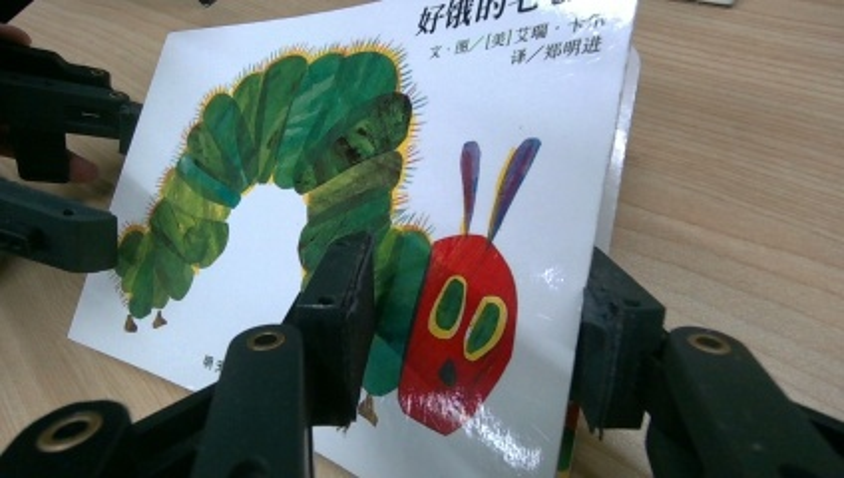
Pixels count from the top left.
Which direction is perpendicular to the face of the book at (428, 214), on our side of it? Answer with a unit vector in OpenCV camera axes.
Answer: [-0.46, -0.17, -0.87]
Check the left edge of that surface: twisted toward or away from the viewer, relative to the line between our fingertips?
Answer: Away.
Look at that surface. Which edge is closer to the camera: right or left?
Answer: Right.
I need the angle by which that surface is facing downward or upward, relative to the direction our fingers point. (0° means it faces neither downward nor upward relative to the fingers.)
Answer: Up by 29 degrees.
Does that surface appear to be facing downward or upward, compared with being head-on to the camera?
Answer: Up.
